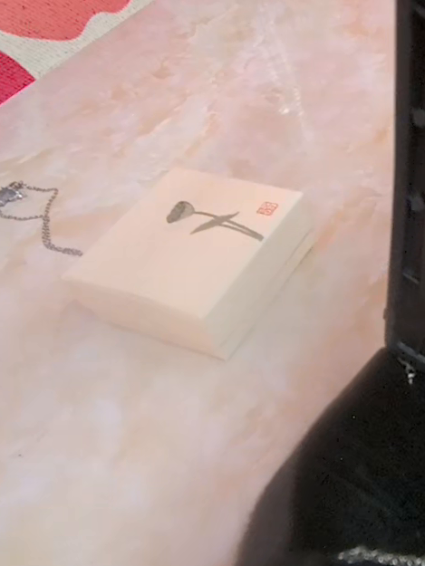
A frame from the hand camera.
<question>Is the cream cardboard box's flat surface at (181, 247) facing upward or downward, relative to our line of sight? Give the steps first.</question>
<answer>Normal (right, down, forward): x=-0.39, y=-0.68, z=-0.62
Result: up</answer>
